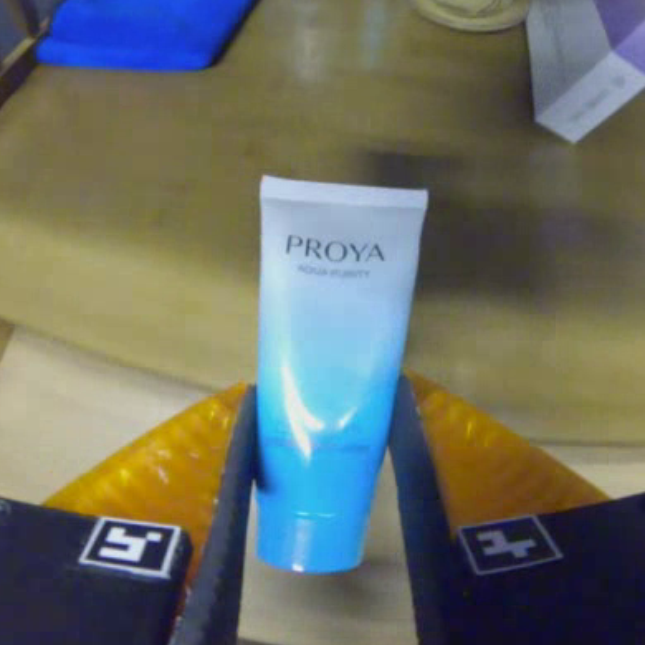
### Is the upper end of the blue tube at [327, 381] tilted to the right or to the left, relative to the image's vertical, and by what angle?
6 deg right

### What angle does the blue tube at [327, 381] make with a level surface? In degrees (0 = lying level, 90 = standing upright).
32 deg

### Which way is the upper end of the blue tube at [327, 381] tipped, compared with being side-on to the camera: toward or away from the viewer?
toward

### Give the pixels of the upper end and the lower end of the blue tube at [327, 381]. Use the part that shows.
[346, 182] and [308, 572]

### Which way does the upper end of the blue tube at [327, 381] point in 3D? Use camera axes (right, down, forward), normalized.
[0.08, -0.97, -0.24]

